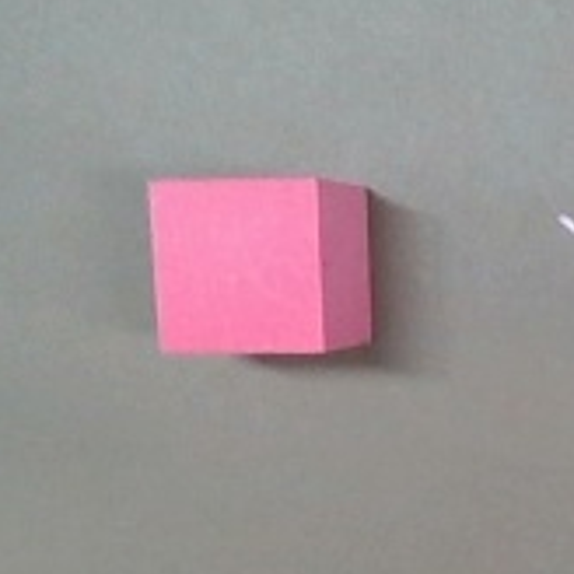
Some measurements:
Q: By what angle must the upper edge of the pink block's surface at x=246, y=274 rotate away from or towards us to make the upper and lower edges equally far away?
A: Turn it 1° away from us.
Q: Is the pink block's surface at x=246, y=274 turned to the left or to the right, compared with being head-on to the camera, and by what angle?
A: 20° left.
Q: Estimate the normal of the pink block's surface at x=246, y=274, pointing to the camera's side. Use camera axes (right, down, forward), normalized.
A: [-0.32, 0.02, -0.95]
